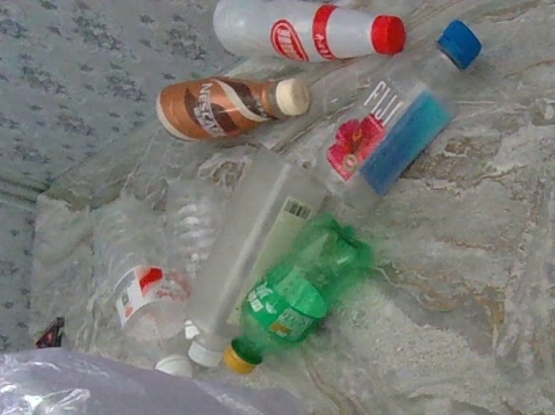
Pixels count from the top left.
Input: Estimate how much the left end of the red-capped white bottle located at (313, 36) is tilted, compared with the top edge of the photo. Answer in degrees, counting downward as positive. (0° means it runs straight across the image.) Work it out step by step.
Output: Ends: left (215, 35); right (405, 37)
Result: -1
